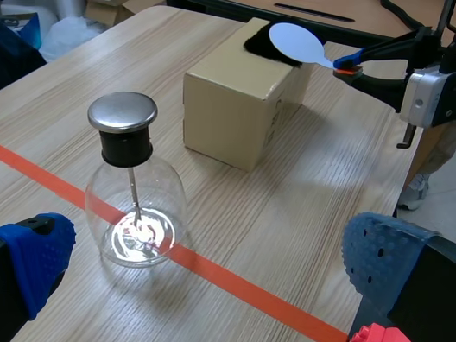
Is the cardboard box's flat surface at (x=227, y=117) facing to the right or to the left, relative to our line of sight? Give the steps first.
Normal (right, down, forward): x=-0.45, y=0.58, z=-0.67
Result: Left
